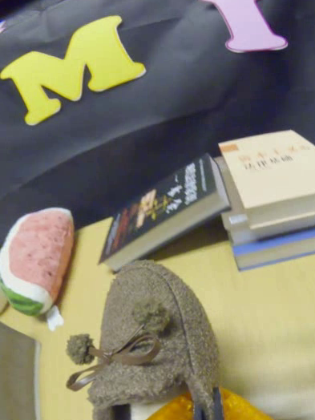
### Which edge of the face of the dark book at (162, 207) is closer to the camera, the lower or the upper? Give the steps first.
Normal (right, down, forward): (-0.68, -0.61, -0.41)
Result: lower

